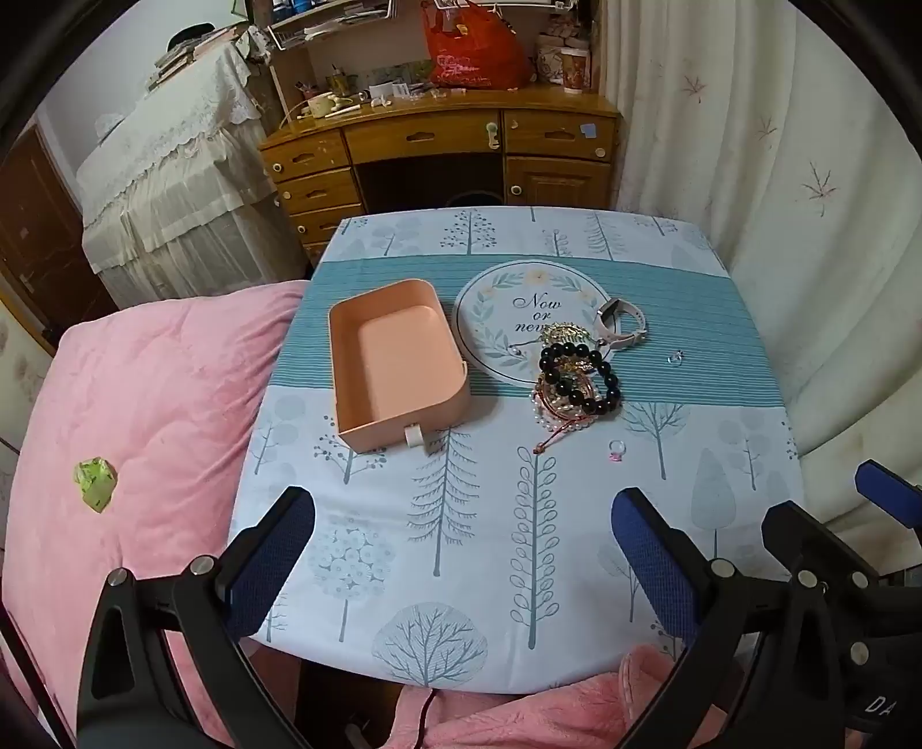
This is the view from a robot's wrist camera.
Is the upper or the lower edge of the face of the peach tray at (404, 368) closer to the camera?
lower
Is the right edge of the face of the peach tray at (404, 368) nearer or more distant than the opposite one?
nearer
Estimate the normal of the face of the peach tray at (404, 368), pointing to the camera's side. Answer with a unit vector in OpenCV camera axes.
x=-0.11, y=-0.54, z=-0.84
